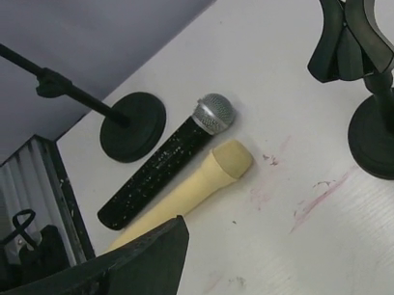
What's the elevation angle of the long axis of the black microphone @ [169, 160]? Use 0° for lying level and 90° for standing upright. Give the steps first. Ends: upper [228, 100]; lower [105, 225]
Axis, lower to upper (right, down, forward): [0.67, -0.70, -0.24]
Up: [-0.58, -0.38, -0.73]
Result: 3 degrees
